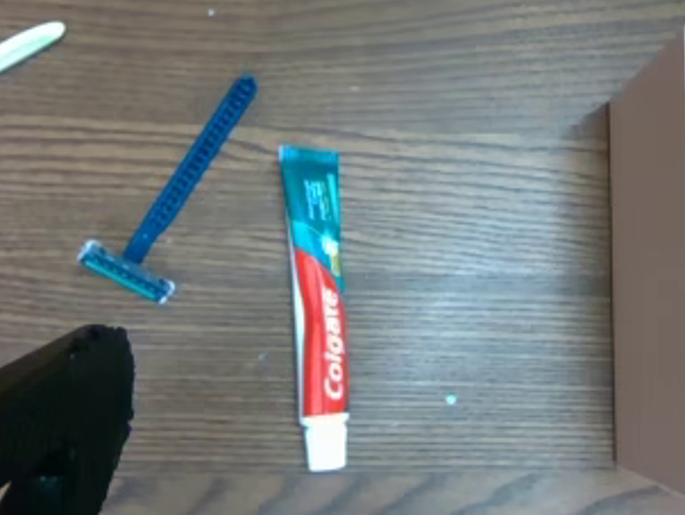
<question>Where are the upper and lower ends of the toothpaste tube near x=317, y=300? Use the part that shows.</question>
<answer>x=308, y=144 and x=328, y=470</answer>
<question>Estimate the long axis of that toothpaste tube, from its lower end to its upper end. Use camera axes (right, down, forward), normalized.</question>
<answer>[-0.08, -0.99, 0.14]</answer>
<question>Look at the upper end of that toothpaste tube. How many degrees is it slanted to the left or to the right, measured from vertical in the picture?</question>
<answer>left by 3 deg</answer>
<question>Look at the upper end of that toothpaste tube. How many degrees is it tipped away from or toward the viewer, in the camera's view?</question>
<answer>away by 6 deg</answer>
